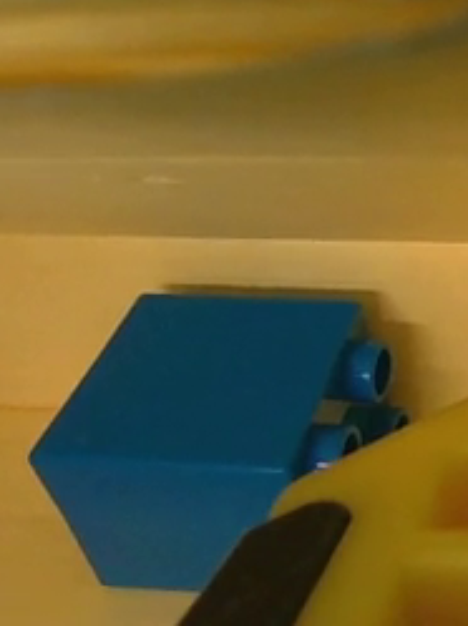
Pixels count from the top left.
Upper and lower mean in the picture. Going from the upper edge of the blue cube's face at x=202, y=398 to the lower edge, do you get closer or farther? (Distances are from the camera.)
closer
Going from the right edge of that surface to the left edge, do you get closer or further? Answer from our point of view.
further
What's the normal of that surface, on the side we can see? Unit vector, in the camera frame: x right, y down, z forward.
[-0.28, -0.64, -0.72]
